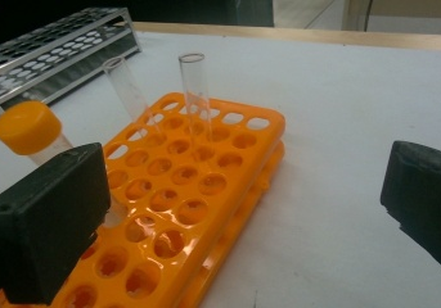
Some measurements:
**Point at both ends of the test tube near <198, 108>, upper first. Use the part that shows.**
<191, 52> and <204, 160>

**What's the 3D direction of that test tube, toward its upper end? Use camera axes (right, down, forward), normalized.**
x=-0.05, y=-0.75, z=-0.67

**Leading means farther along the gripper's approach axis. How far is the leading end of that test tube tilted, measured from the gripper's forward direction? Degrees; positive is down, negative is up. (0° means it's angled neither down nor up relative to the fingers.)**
66

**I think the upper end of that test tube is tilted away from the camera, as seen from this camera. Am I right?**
no

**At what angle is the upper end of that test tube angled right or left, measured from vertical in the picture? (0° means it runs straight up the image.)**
left by 7 degrees

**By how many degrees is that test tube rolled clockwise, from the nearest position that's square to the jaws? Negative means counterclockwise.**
-3

